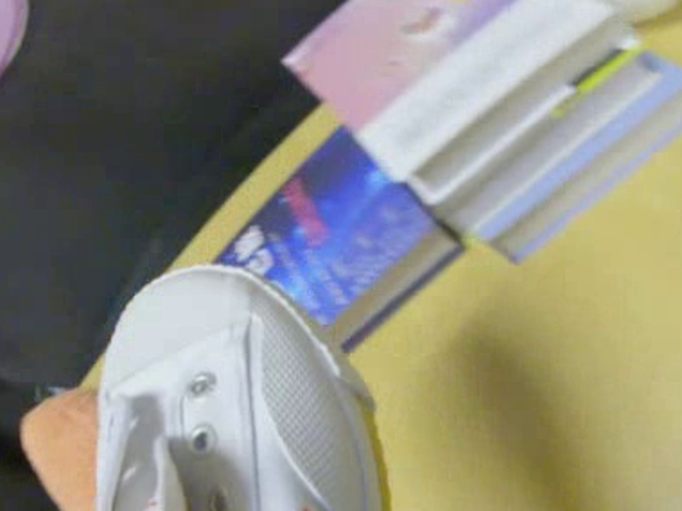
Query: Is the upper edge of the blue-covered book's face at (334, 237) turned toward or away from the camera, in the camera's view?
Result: Away.
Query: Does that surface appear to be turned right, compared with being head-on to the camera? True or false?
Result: False.
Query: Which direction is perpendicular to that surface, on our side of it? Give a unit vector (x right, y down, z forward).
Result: (-0.68, -0.41, -0.60)
